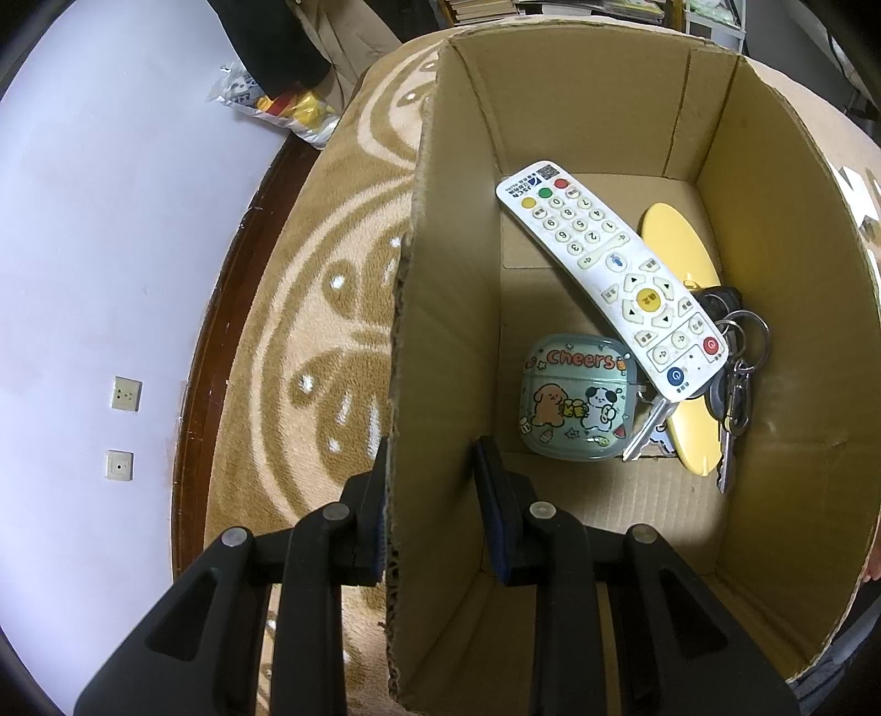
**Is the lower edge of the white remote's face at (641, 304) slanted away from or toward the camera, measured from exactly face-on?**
Toward the camera

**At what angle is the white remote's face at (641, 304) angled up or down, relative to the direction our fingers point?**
Up by 32°

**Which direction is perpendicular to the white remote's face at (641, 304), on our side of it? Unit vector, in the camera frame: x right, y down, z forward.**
[-0.36, -0.28, -0.89]

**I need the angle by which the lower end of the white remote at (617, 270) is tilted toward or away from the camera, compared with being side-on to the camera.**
Toward the camera by 24°

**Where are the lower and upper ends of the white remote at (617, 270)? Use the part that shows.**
(703, 386) and (512, 169)

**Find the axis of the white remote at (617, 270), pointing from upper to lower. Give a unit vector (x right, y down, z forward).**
[0.42, 0.80, -0.43]

